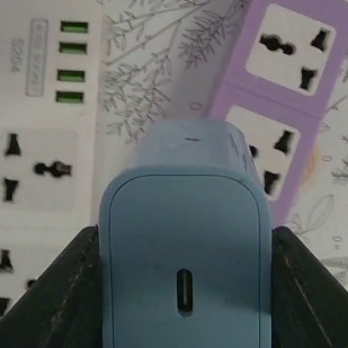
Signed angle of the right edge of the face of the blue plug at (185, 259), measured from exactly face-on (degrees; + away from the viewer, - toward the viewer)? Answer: -1
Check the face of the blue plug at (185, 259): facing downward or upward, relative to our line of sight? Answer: Down.
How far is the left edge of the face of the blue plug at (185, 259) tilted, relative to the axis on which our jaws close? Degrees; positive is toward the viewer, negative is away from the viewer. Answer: 0
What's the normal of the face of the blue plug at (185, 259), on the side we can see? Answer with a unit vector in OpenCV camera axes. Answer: x=-0.03, y=0.26, z=-0.97
